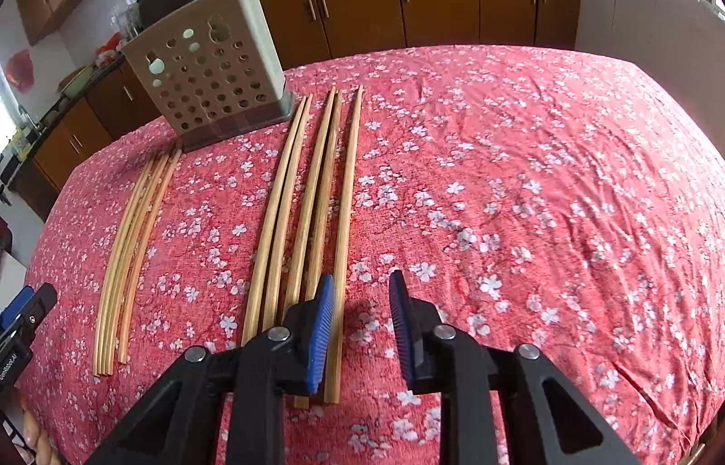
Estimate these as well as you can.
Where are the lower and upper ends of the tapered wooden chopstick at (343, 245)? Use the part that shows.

(331, 403) and (358, 85)

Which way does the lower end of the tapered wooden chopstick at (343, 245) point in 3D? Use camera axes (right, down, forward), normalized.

x=-0.04, y=0.85, z=-0.53

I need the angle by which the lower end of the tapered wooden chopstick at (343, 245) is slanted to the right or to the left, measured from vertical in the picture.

left by 5°

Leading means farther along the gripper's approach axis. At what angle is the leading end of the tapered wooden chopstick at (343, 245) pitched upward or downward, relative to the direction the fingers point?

up by 39°

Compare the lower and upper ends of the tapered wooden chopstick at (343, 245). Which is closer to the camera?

lower

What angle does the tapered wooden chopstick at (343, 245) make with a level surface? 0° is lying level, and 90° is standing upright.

1°

